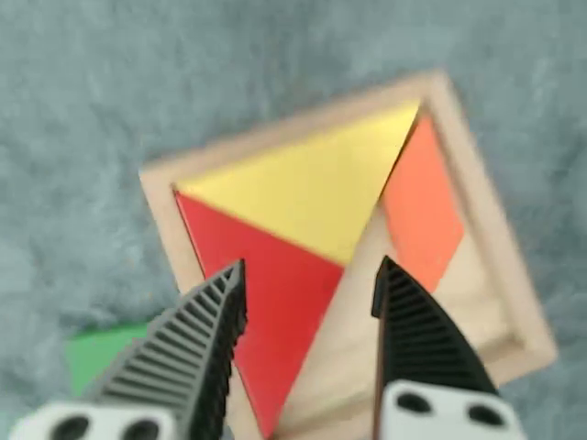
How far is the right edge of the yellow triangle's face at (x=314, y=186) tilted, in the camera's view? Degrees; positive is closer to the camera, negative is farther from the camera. -4
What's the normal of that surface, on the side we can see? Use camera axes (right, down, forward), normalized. [0.02, -0.03, -1.00]
